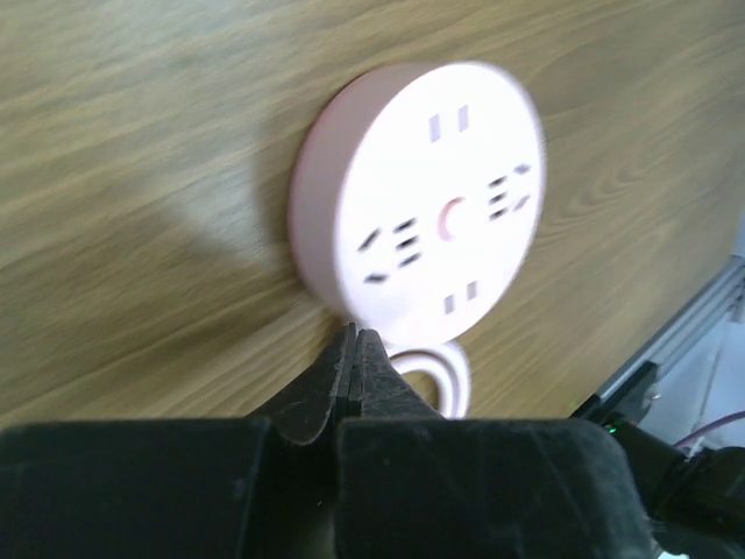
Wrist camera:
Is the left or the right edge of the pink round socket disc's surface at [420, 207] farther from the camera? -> the right edge
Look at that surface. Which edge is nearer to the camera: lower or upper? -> the upper edge
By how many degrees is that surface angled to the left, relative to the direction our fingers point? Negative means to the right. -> -39
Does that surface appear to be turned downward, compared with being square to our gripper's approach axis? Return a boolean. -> false
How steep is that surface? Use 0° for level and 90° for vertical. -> 1°
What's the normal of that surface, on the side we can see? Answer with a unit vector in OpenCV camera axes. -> [0.58, 0.33, -0.74]
